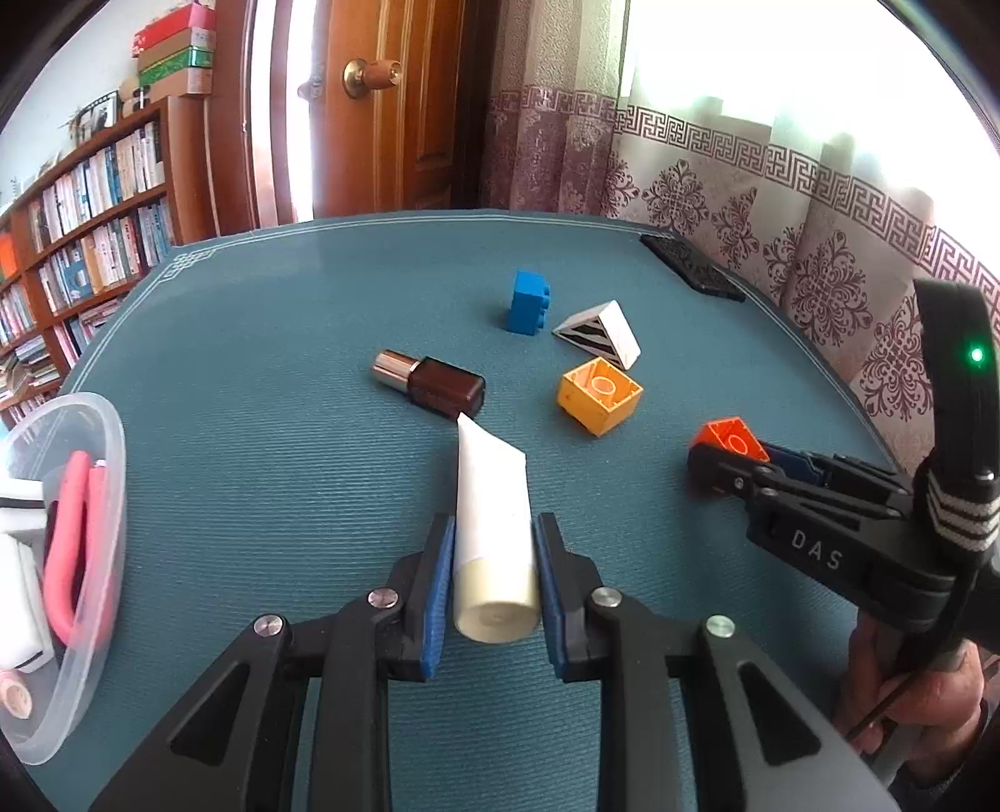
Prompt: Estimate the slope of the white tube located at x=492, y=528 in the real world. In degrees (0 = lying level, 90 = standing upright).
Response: 5°

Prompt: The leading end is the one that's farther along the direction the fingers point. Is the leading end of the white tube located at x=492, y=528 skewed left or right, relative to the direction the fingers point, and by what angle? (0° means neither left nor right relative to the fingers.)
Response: left by 4°

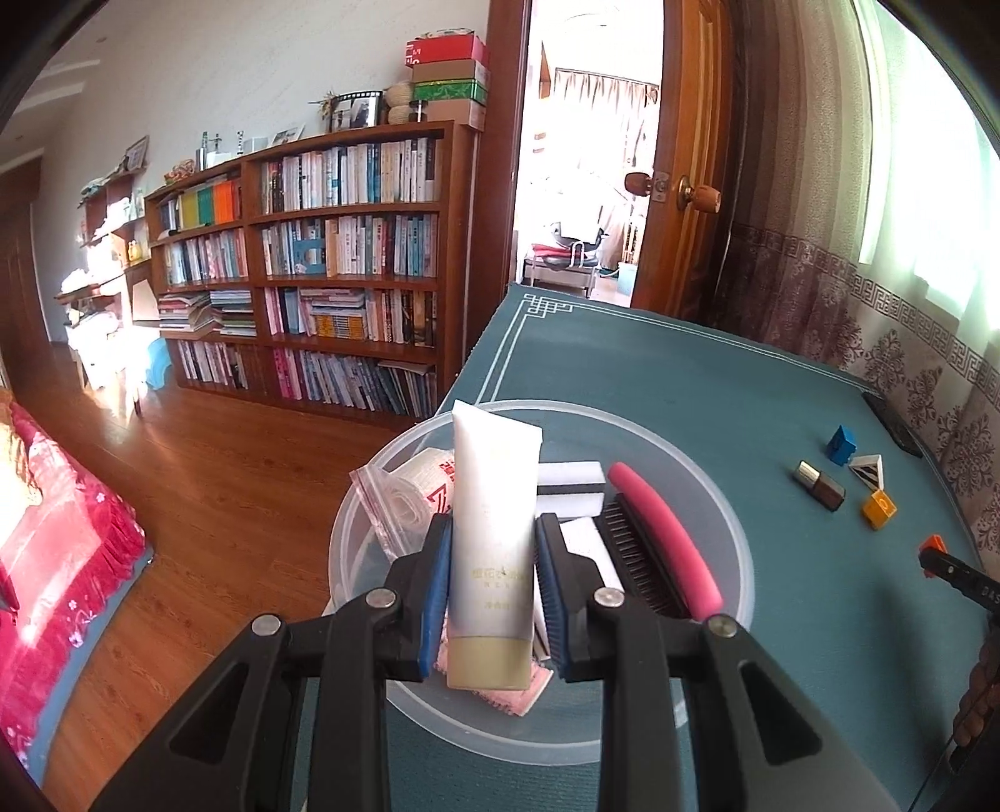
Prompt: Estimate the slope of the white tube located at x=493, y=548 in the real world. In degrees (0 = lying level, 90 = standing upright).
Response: 29°

